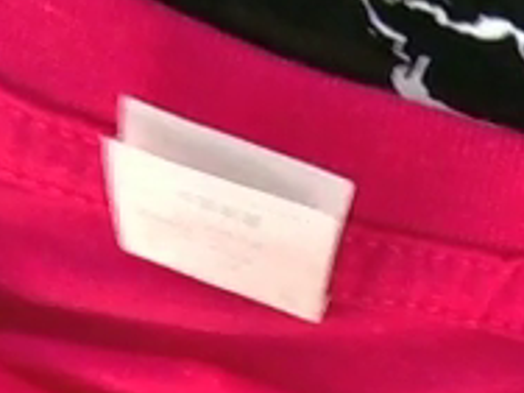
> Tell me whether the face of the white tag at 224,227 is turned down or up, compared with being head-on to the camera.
Down.
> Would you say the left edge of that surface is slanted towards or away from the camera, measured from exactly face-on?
Away.
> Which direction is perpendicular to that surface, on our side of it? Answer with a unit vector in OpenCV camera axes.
(-0.32, 0.81, -0.49)
